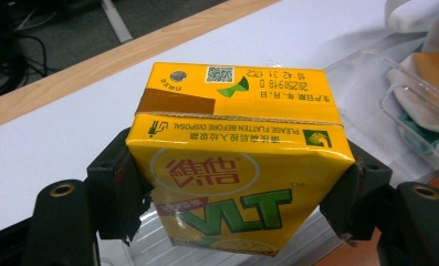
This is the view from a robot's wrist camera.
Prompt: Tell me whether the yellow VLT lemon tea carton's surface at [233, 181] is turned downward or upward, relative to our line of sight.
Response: Down.

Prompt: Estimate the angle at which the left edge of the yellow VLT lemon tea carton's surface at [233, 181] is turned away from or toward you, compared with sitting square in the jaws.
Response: Away by 5°.

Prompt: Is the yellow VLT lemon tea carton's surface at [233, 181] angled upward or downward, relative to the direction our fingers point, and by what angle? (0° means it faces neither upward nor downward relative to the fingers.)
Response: Down by 29°.

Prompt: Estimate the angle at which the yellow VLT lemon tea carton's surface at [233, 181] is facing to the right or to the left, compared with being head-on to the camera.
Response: Left by 2°.

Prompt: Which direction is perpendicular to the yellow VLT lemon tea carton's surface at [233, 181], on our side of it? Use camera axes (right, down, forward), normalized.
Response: (-0.05, 0.72, -0.69)

